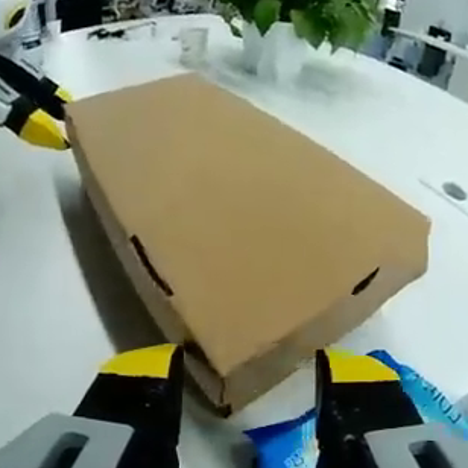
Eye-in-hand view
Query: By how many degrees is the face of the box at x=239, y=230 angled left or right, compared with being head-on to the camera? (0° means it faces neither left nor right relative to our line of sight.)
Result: right by 3°
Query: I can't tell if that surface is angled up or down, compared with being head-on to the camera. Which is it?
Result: up
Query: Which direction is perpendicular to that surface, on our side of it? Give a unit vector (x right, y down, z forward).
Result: (0.03, -0.71, -0.70)
